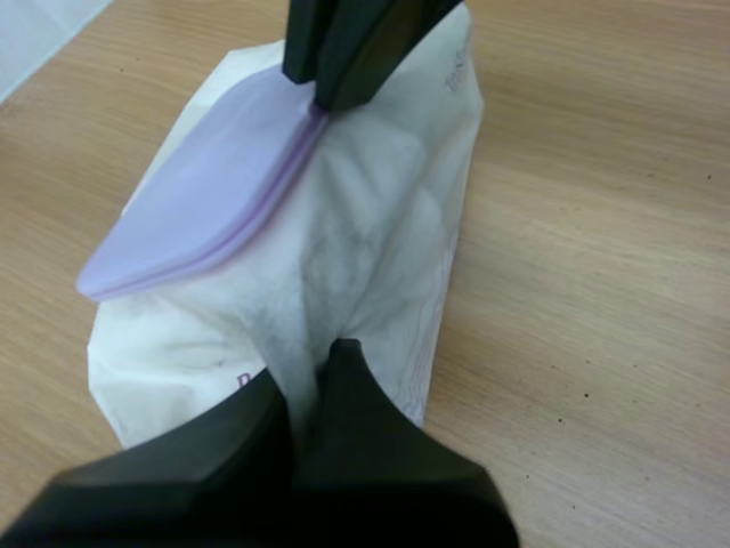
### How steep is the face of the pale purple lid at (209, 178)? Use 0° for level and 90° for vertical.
19 deg

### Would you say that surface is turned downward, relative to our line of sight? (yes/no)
No

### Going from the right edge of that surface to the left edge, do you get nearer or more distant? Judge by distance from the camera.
More distant

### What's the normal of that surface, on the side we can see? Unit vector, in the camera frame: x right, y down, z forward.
(-0.40, -0.52, -0.75)

